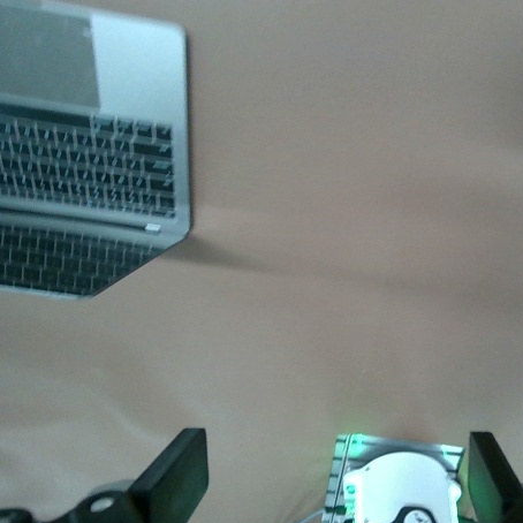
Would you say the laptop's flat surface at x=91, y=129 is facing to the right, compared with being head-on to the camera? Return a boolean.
false
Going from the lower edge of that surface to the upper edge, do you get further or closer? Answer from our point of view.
closer
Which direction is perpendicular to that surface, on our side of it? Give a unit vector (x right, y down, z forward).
x=-0.20, y=0.43, z=-0.88
